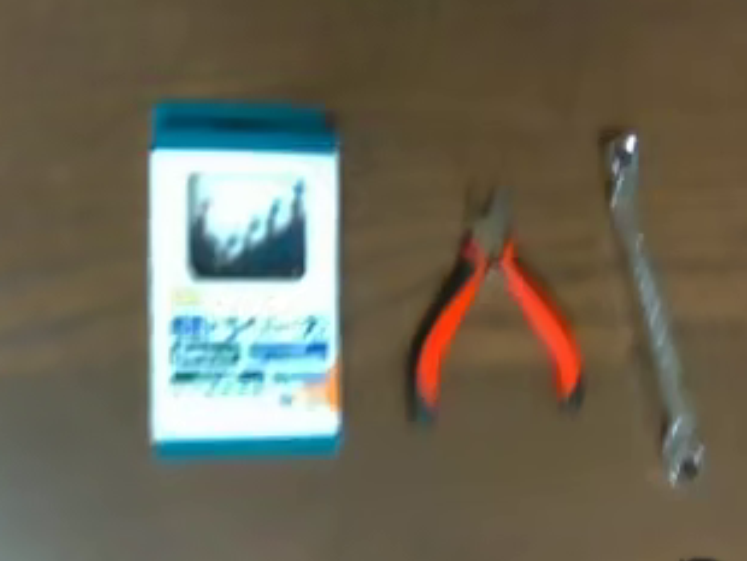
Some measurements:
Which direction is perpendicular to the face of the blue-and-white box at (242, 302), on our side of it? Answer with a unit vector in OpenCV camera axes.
[0.27, -0.08, -0.96]
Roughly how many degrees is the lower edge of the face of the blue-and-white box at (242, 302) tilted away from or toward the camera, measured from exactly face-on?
3° toward
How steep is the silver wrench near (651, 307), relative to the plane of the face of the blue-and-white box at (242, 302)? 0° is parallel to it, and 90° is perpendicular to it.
4°
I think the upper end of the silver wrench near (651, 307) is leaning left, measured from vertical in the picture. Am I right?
yes
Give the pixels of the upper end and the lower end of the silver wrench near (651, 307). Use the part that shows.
(606, 137) and (696, 482)
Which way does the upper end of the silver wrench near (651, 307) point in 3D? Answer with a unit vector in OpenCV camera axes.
[-0.25, -0.97, 0.08]
